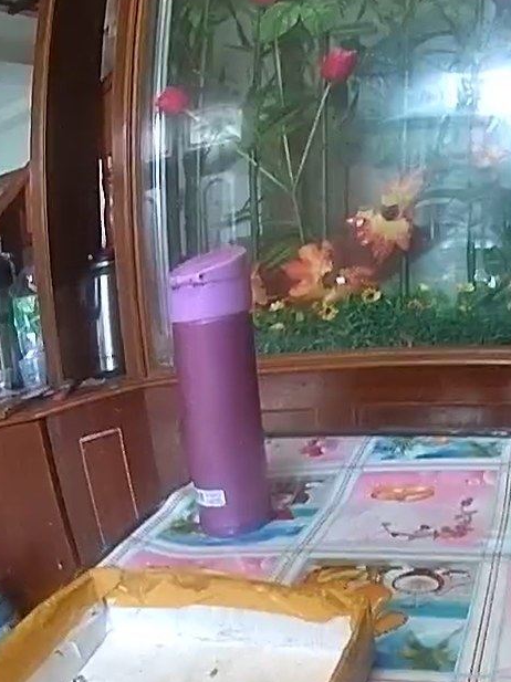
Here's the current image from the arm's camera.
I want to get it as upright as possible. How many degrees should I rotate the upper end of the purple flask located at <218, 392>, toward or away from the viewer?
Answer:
turn it toward the viewer by 1 deg
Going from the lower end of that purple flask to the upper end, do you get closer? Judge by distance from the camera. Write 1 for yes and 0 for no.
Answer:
1
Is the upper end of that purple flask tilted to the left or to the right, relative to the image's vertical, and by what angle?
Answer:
to the left by 6 deg
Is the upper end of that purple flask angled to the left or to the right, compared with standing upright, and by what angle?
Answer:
to the right by 1 deg
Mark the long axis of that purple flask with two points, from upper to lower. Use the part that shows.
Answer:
<208, 249> and <236, 536>
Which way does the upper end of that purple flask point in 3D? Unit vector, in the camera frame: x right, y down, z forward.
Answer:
[-0.10, -0.99, -0.12]
